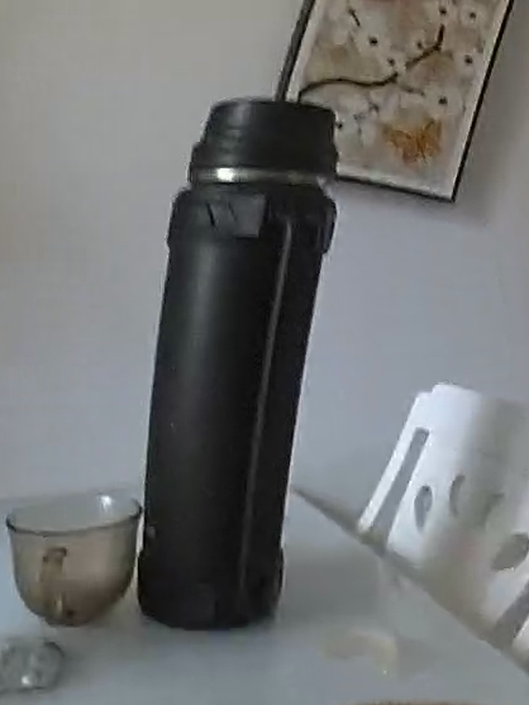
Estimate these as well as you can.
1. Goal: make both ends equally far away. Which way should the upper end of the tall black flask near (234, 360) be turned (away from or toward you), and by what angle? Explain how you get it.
Ends: upper (291, 102); lower (203, 628)
Axis, lower to upper (right, down, forward): [0.13, -0.99, -0.05]
Result: Turn it away from me by 4°
